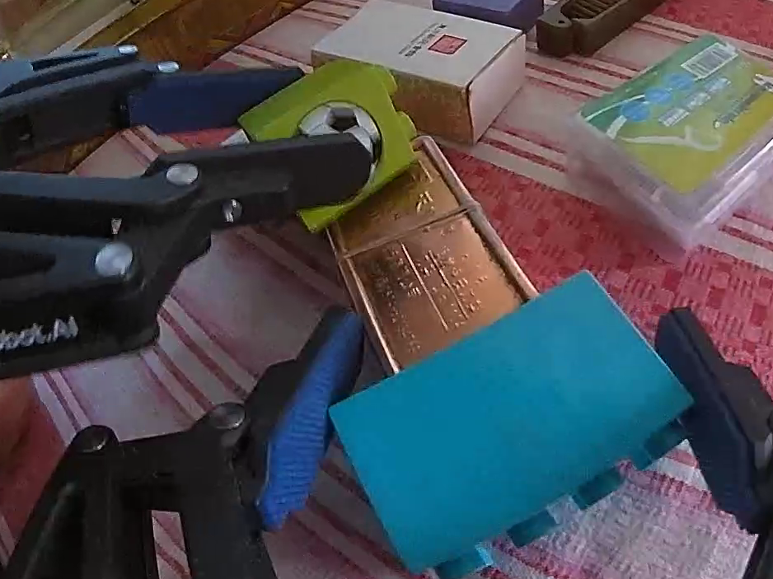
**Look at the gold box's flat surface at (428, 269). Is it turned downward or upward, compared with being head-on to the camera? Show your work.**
Normal (right, down, forward): x=-0.27, y=-0.45, z=-0.85
Result: Upward

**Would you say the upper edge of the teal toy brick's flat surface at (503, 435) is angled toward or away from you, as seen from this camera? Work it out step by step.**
Normal (right, down, forward): x=-0.26, y=-0.46, z=-0.85
Result: Away from me

